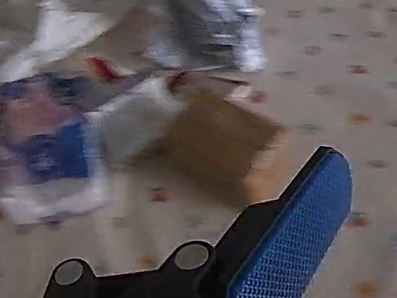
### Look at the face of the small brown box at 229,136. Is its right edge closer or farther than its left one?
closer

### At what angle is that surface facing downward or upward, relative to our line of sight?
38° up

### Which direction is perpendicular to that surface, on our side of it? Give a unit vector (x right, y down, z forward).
x=-0.17, y=-0.59, z=-0.79

